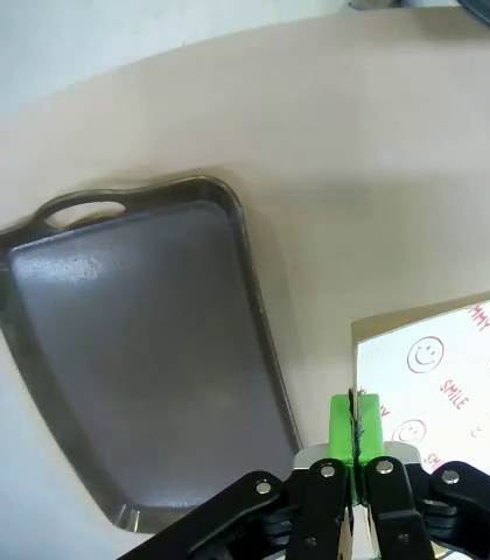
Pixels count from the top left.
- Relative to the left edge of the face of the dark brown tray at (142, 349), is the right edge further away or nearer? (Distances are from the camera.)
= nearer
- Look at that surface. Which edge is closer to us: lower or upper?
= upper
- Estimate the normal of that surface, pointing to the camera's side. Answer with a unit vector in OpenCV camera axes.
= [-0.18, 0.33, -0.93]
